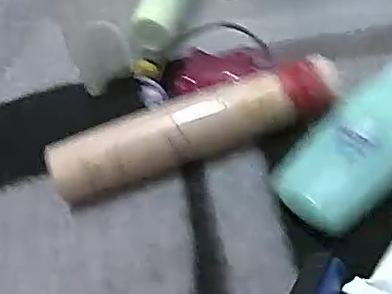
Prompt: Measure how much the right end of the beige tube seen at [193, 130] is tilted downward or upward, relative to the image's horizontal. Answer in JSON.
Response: {"direction": "up", "degrees": 21}

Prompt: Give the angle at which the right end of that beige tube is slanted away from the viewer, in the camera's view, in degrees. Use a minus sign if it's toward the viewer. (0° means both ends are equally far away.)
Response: -2

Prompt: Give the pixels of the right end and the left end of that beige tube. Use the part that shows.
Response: [338, 77] and [51, 187]

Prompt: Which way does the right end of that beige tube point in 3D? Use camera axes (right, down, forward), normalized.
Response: [0.94, -0.35, -0.04]

